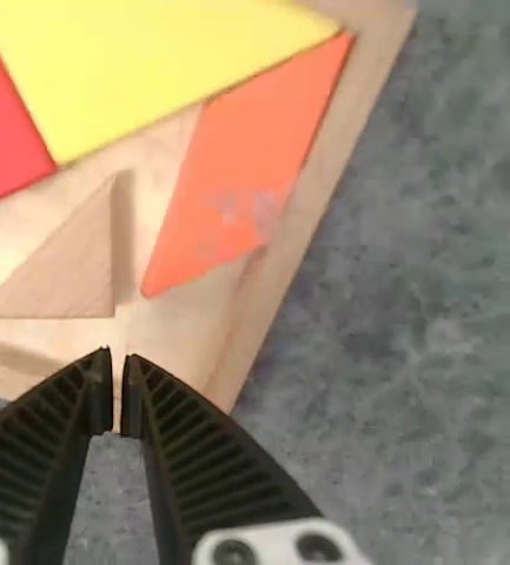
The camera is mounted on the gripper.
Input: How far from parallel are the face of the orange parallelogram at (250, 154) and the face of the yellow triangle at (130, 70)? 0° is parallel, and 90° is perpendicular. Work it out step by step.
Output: Normal (right, down, forward): (0.22, 0.34, -0.92)
Other normal: (0.27, 0.32, -0.91)
Result: 3 deg
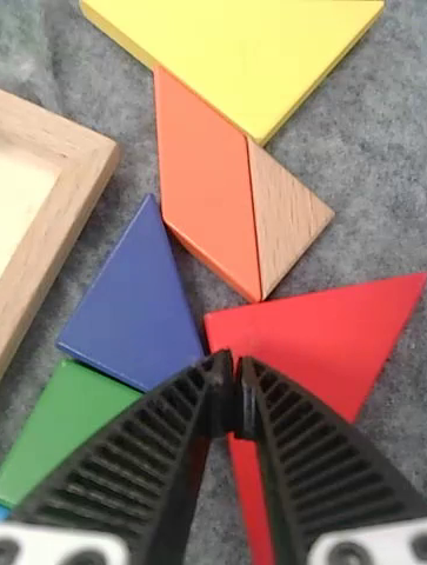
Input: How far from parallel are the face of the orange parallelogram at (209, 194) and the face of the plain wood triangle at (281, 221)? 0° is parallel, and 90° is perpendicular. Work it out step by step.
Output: Normal (right, down, forward): (0.11, -0.21, -0.97)
Other normal: (0.13, -0.22, -0.97)
Result: 1 deg
